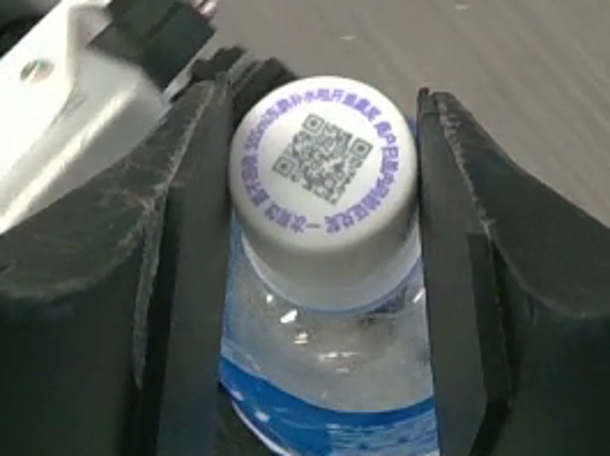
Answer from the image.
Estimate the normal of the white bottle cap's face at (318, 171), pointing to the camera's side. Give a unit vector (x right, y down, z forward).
(-0.08, -0.30, -0.95)

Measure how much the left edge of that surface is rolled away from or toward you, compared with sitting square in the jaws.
2 degrees away from me

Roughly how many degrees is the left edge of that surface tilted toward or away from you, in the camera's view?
4 degrees away from me

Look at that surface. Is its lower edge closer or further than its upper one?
Closer

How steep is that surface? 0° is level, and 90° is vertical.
7 degrees

